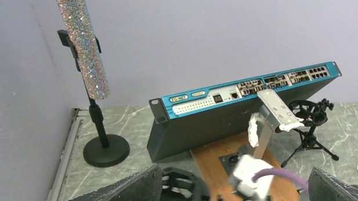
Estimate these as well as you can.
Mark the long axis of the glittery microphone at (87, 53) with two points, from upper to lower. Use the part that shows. (70, 0) and (102, 99)
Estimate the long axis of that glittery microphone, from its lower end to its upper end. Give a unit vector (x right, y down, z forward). x=-0.06, y=-0.85, z=-0.53
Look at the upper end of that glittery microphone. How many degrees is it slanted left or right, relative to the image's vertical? left by 18°
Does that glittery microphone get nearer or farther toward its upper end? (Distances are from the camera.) nearer
